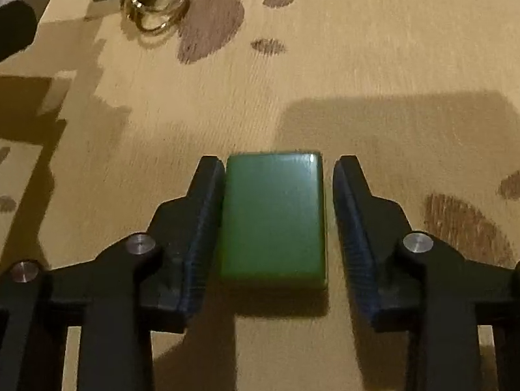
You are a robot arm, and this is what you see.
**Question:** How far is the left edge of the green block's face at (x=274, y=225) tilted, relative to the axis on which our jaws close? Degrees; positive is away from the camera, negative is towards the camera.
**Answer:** 11

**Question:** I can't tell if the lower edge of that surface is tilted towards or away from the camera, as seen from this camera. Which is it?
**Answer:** towards

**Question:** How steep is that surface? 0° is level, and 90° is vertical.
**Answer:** 3°

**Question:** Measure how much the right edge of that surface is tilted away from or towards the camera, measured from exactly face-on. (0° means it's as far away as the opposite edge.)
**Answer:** 12° towards

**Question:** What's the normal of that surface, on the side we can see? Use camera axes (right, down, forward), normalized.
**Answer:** (-0.23, -0.29, -0.93)

